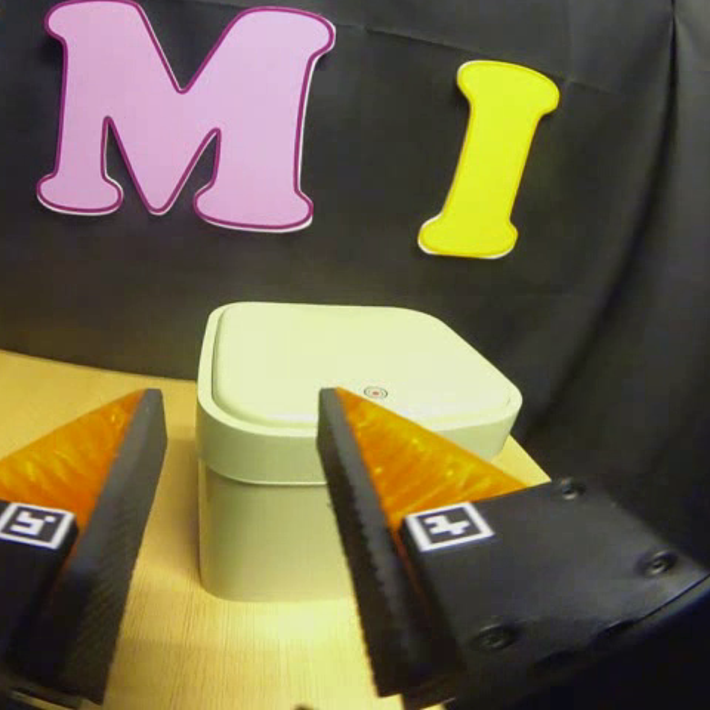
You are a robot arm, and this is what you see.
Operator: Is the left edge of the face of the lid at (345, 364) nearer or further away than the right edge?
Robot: nearer
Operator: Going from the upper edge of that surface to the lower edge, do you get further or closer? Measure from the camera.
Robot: closer
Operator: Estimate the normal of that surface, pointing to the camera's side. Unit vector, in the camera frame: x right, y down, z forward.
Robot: [0.15, -0.87, -0.46]
